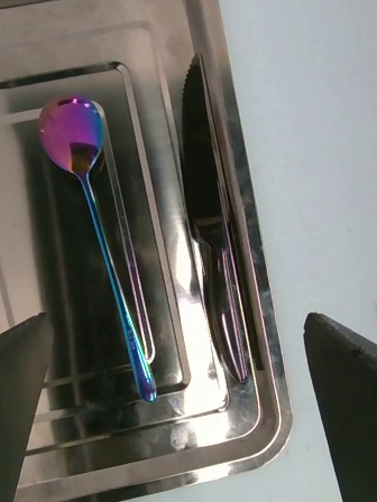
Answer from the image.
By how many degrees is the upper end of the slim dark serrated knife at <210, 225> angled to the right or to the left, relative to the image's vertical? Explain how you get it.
Ends: upper <184, 57>; lower <234, 382>
Result: 9° left.
